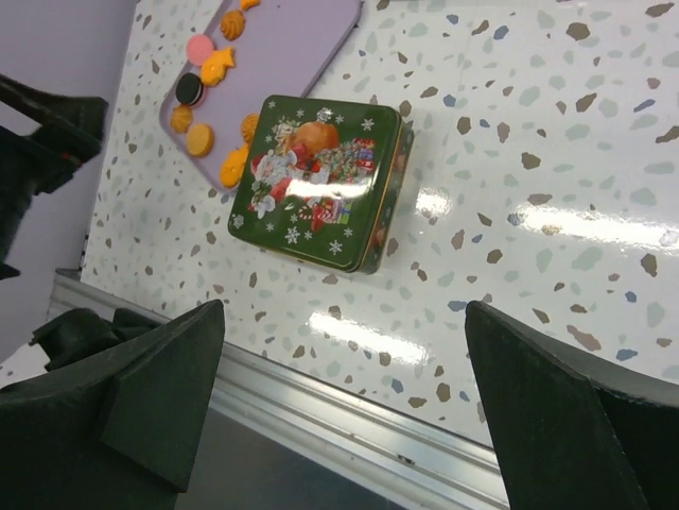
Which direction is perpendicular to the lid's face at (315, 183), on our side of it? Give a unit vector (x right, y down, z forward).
x=-0.44, y=-0.10, z=-0.89
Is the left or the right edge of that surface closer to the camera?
Right
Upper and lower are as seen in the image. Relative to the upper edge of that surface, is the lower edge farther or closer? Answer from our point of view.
Closer
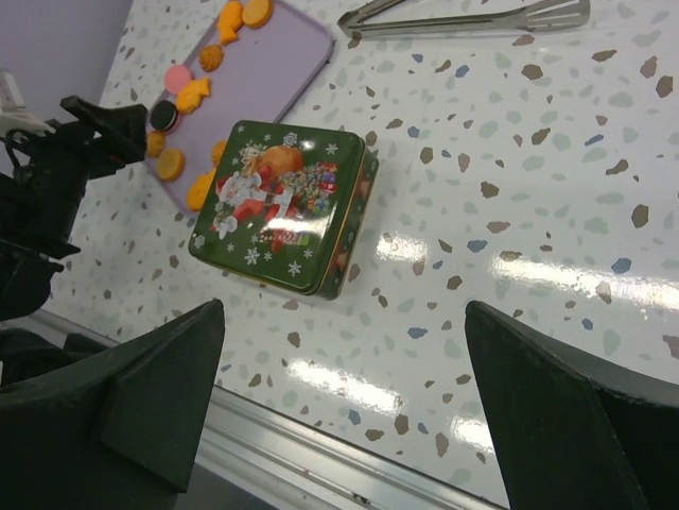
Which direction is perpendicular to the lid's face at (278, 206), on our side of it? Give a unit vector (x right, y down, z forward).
x=-0.39, y=-0.22, z=-0.89
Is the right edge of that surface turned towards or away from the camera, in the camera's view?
Towards
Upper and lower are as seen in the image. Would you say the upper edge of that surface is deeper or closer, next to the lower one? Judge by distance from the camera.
Deeper
